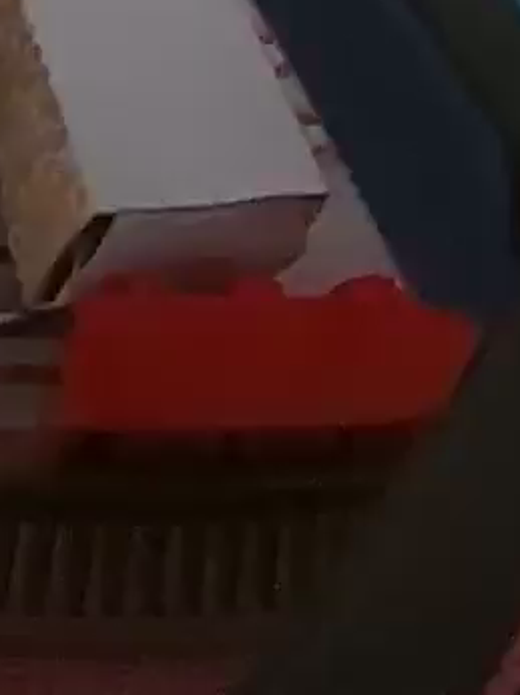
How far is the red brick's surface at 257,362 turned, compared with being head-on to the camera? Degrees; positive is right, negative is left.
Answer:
15
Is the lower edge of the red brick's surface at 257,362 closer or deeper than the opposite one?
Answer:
Closer.
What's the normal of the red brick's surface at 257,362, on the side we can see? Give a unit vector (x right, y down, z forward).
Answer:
(0.24, -0.39, -0.89)
